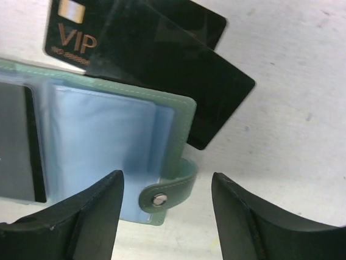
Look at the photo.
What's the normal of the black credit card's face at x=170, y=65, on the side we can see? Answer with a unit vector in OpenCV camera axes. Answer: [-0.01, 0.44, -0.90]
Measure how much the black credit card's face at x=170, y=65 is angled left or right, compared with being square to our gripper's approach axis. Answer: 1° left
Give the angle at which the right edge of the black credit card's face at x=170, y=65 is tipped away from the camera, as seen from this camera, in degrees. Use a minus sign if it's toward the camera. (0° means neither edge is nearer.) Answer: -1
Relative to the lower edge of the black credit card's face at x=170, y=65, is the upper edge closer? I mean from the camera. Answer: yes
